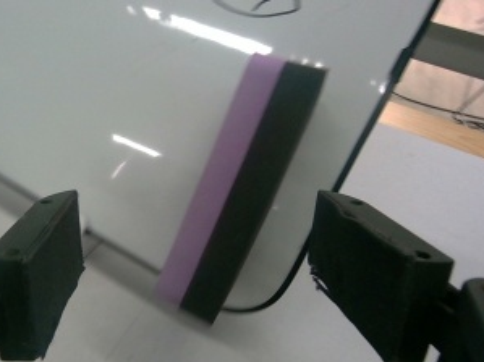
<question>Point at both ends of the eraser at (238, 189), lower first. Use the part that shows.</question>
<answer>(186, 311) and (293, 57)</answer>
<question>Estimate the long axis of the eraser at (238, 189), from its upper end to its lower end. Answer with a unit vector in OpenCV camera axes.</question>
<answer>[-0.38, 0.93, -0.03]</answer>
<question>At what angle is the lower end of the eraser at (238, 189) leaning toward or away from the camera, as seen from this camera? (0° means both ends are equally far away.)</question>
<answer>0 degrees</answer>
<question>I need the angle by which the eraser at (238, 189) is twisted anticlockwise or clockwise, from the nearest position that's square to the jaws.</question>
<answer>22 degrees clockwise</answer>
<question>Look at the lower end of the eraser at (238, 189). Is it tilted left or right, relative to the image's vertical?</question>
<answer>Left</answer>
